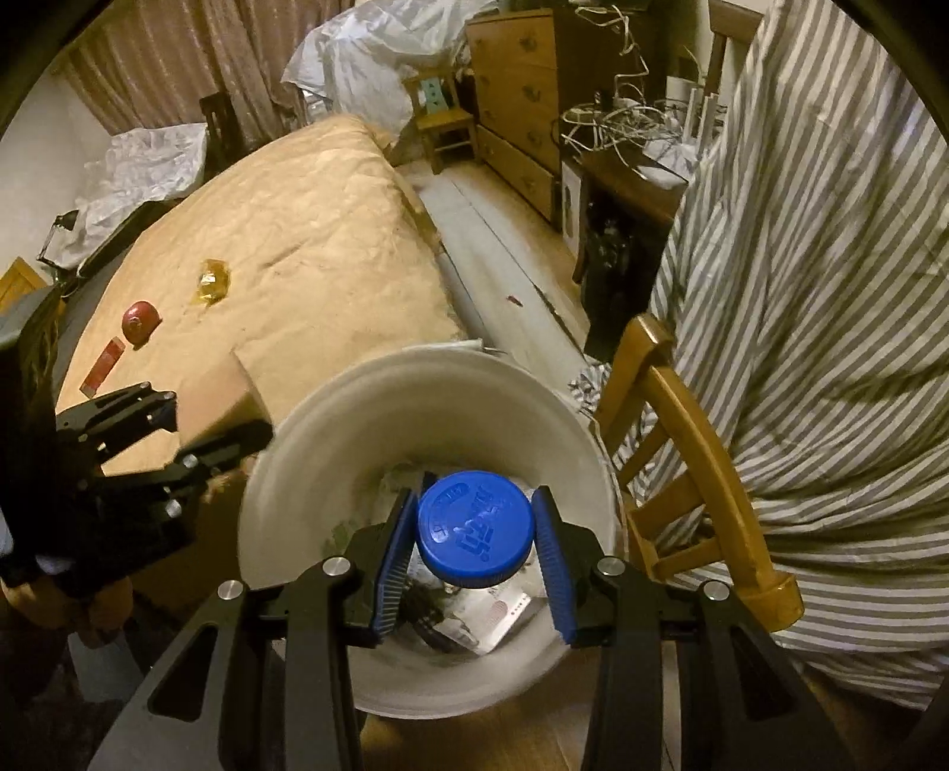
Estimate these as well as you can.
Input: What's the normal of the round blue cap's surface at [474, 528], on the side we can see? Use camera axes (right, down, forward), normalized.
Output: x=0.00, y=-0.71, z=-0.71
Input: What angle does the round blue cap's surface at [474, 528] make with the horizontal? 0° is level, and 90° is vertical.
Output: 15 deg
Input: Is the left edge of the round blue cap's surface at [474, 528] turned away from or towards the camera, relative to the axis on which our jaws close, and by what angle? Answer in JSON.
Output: {"direction": "none", "degrees": 0}
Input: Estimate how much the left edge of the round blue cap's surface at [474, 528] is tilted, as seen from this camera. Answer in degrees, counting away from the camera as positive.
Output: 0
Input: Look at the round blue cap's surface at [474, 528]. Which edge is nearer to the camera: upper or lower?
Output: Lower
